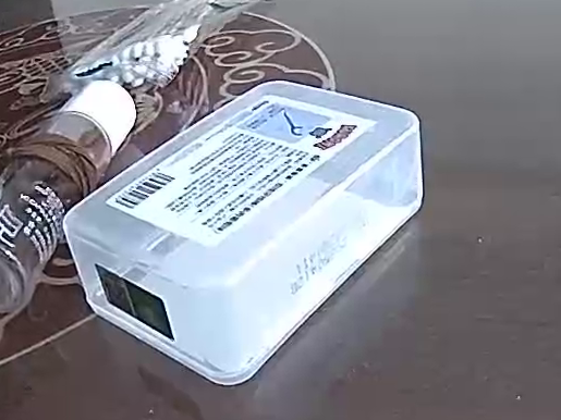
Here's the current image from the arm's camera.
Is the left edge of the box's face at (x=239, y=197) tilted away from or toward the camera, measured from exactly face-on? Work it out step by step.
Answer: Normal (right, down, forward): [-0.11, -0.80, -0.59]
Result: Away from the camera
